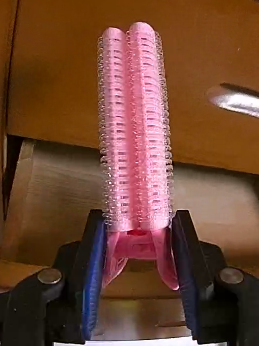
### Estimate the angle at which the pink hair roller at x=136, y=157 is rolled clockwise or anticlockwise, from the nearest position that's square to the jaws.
Anticlockwise by 4°.

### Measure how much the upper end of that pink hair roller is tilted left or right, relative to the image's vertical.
Left by 4°.

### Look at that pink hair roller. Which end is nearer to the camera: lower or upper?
Lower.

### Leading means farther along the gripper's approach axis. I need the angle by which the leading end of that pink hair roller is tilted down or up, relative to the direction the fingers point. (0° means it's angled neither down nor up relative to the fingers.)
Up by 64°.

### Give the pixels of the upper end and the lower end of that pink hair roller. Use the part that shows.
x=127, y=23 and x=144, y=291

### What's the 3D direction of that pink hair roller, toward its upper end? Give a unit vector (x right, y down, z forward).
x=-0.06, y=-0.99, z=0.09

